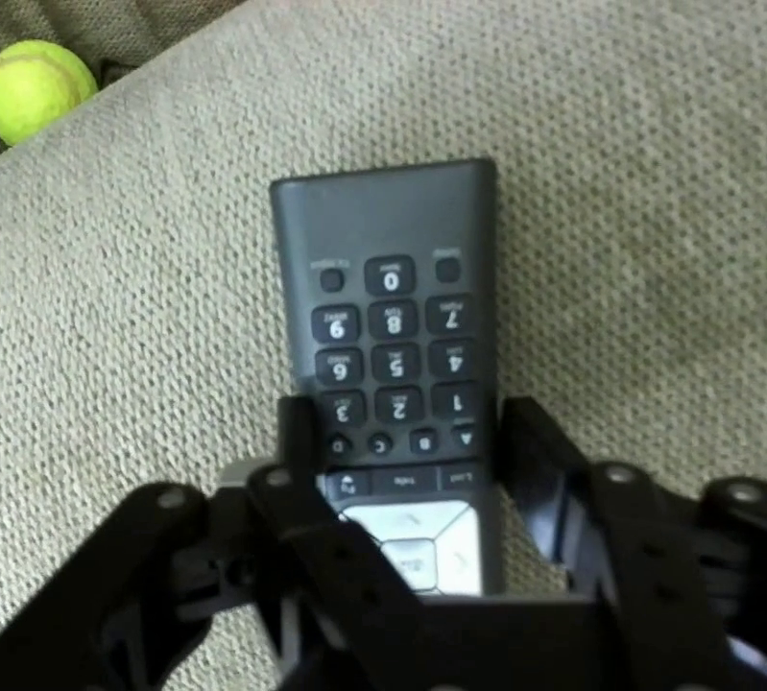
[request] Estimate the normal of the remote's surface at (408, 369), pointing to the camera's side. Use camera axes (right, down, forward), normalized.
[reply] x=0.06, y=0.21, z=-0.98
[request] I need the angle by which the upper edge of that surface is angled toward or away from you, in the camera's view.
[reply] 14° toward
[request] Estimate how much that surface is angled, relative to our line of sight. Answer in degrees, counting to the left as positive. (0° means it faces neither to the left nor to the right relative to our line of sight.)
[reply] -6
